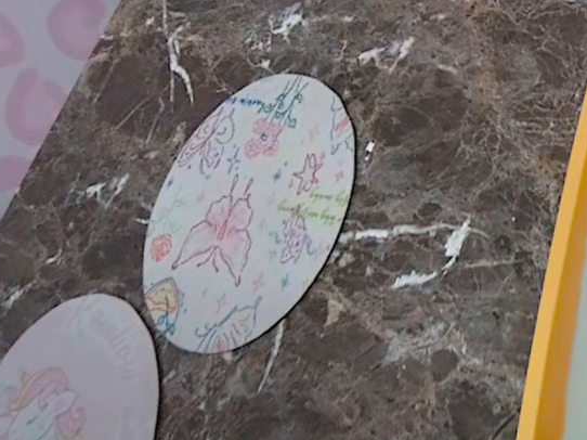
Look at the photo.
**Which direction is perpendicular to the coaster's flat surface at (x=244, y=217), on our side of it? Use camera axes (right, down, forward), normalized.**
x=-0.65, y=-0.33, z=-0.69

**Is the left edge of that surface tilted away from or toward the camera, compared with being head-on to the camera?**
Away from the camera

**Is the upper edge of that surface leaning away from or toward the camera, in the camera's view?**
Away from the camera

